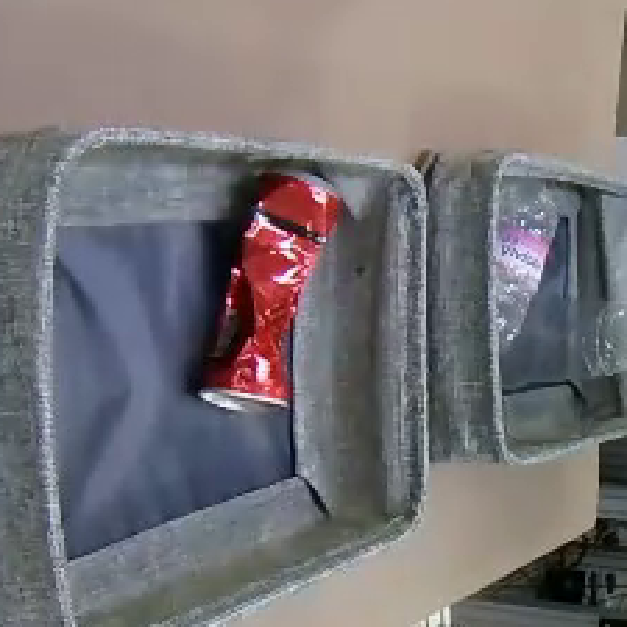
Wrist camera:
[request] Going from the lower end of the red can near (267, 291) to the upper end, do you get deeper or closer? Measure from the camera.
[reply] deeper
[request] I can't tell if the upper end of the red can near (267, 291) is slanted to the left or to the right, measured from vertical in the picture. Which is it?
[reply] right
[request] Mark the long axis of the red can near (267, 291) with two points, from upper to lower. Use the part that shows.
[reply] (306, 174) and (233, 410)
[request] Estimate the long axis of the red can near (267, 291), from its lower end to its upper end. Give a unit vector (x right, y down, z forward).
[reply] (0.27, -0.95, 0.17)
